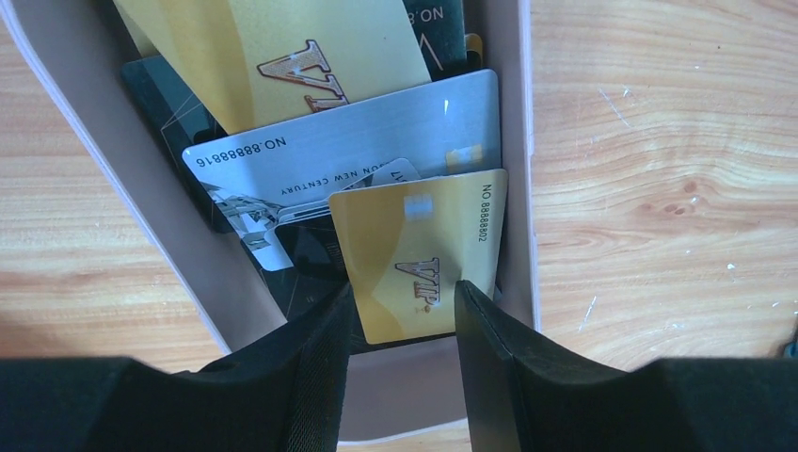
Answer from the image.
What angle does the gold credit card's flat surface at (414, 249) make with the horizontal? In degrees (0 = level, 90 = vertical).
8°

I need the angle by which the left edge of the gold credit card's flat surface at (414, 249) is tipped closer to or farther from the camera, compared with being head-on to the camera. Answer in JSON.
{"direction": "closer", "degrees": 7}

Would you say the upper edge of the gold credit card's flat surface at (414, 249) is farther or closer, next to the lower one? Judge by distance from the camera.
Closer

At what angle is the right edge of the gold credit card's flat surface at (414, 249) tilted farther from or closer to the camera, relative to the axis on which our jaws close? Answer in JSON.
{"direction": "farther", "degrees": 6}

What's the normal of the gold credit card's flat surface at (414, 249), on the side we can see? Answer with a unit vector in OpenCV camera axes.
x=0.07, y=0.62, z=-0.78

